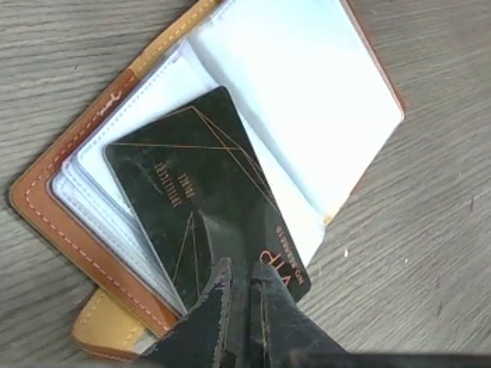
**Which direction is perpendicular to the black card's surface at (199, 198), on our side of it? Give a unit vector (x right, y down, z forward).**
(0.63, -0.11, -0.77)

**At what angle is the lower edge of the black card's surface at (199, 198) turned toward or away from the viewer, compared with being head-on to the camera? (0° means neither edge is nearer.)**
toward by 6 deg

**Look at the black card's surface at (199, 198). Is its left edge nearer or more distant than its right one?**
nearer

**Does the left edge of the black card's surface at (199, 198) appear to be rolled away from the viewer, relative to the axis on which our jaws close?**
no

